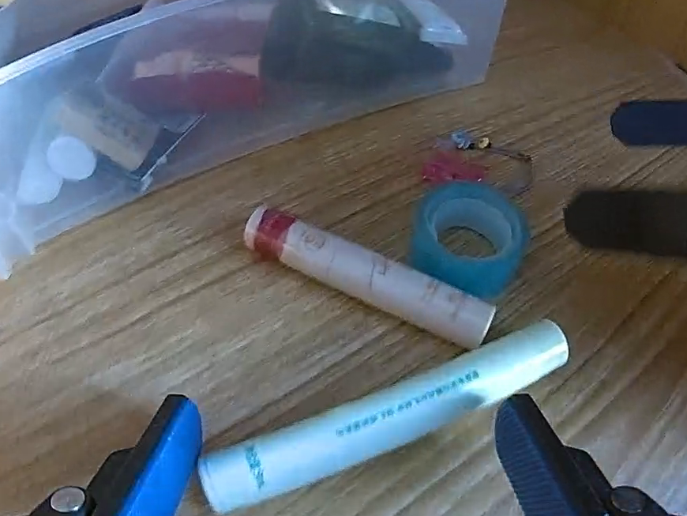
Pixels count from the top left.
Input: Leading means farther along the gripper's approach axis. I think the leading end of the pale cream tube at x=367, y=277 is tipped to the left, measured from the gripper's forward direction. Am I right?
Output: yes
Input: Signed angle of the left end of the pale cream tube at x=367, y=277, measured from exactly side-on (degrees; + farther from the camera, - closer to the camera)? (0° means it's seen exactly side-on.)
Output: 14
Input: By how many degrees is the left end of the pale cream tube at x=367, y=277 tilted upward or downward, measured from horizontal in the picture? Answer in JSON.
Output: {"direction": "up", "degrees": 25}
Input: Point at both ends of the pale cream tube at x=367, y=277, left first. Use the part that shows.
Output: x=247, y=221 and x=486, y=333
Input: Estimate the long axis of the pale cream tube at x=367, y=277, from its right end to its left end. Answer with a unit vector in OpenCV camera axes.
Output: [-0.87, -0.40, 0.28]
